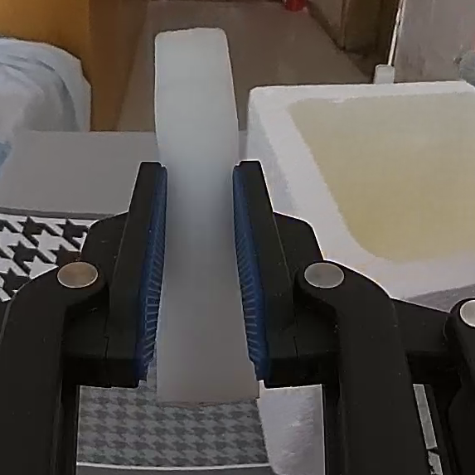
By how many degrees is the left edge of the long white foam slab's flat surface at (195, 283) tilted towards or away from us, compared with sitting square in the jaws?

away from us by 7 deg

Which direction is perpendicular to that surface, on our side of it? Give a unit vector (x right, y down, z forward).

x=-0.03, y=-0.22, z=-0.98

